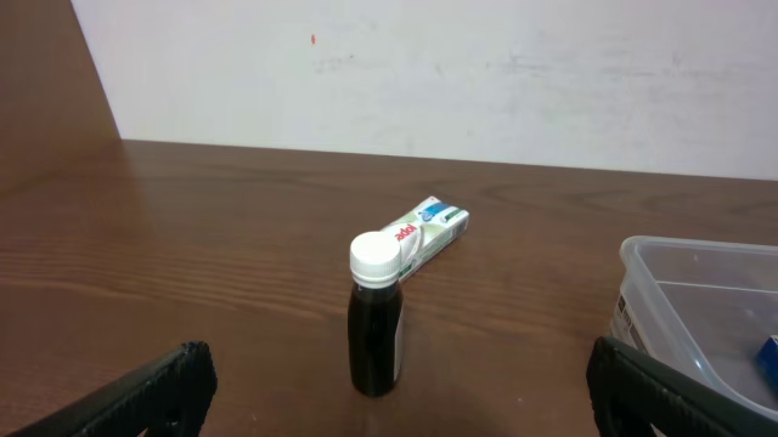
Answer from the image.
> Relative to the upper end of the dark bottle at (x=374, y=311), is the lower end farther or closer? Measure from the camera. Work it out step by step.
Ends: lower (x=374, y=396); upper (x=374, y=232)
Axis, upper to lower (right, down, forward): x=-0.01, y=0.92, z=0.39
Result: farther
